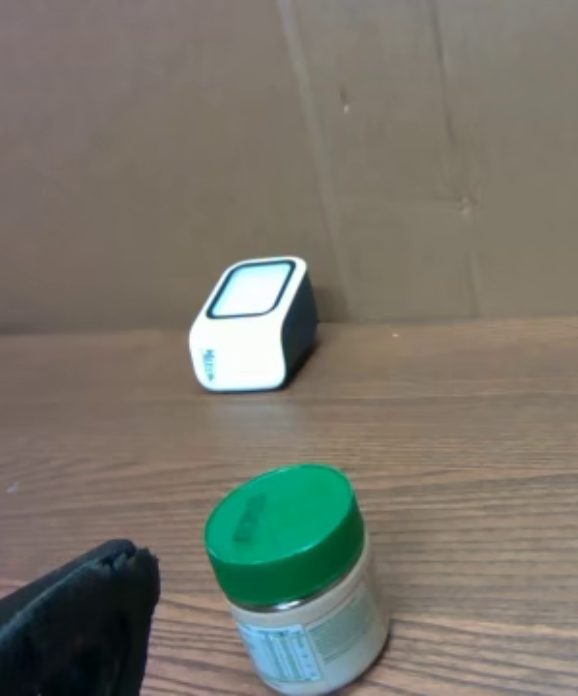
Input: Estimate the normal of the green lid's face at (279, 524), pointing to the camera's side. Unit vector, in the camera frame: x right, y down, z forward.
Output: (-0.25, -0.89, -0.38)
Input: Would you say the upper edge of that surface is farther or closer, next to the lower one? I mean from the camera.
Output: farther
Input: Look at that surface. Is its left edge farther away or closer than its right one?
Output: farther away
